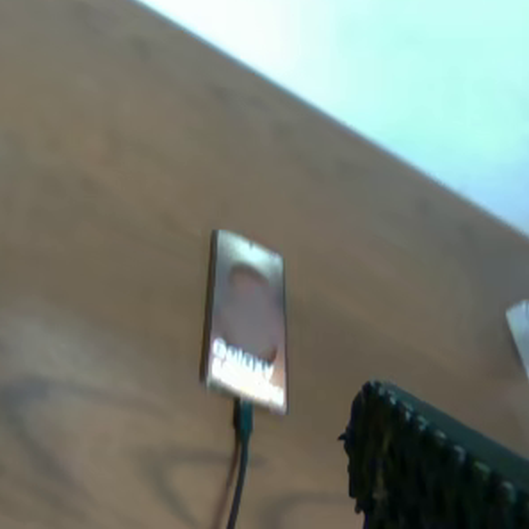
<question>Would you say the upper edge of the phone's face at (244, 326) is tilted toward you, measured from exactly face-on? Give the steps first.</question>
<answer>Normal (right, down, forward): [0.63, -0.49, -0.60]
Result: No.</answer>
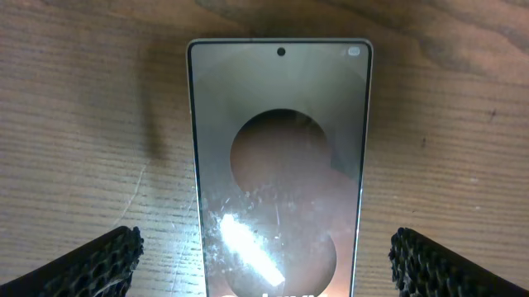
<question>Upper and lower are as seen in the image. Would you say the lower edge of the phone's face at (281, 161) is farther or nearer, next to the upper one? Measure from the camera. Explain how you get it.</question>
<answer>Normal (right, down, forward): [0.09, 0.24, -0.97]
Result: Farther.</answer>
